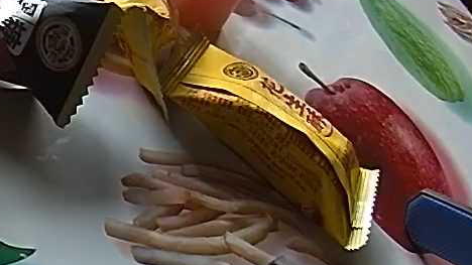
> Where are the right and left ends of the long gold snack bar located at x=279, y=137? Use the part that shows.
x=371, y=232 and x=178, y=49
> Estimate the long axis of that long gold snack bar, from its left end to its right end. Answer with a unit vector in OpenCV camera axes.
x=0.77, y=0.64, z=-0.05
